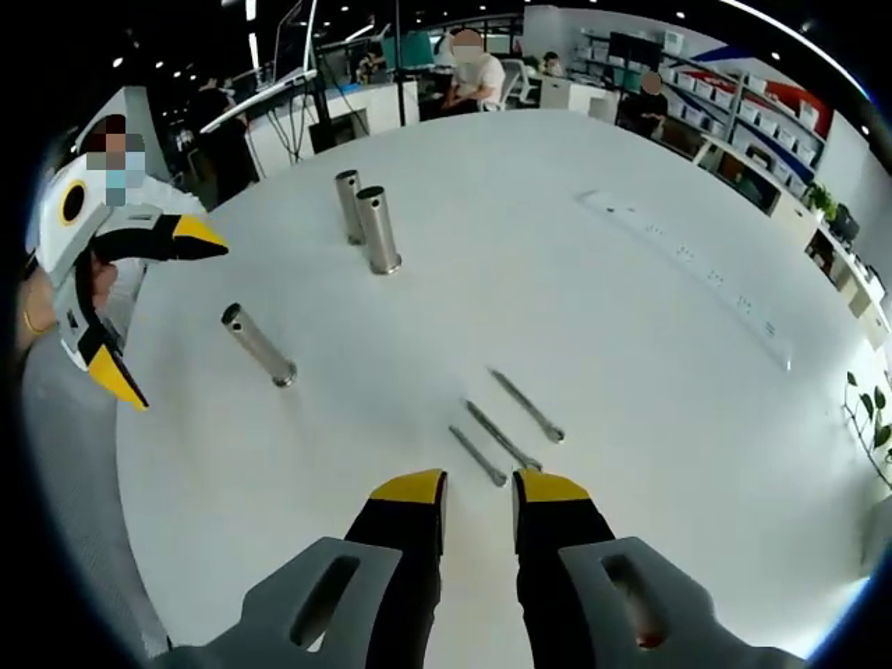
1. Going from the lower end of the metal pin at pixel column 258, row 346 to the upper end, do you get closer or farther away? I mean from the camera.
Closer.
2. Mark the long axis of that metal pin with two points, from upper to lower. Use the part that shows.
column 226, row 309 and column 292, row 381
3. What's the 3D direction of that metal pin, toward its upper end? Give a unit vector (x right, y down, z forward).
x=-0.06, y=-0.58, z=-0.82
